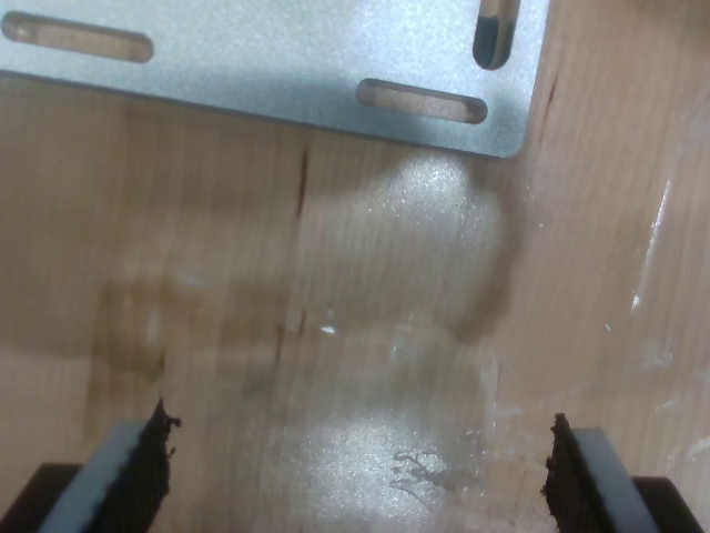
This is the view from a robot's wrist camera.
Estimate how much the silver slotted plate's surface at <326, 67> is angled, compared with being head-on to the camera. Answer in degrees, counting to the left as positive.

-4

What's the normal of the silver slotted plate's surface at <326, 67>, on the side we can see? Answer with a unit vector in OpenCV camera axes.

(0.10, 0.18, -0.98)

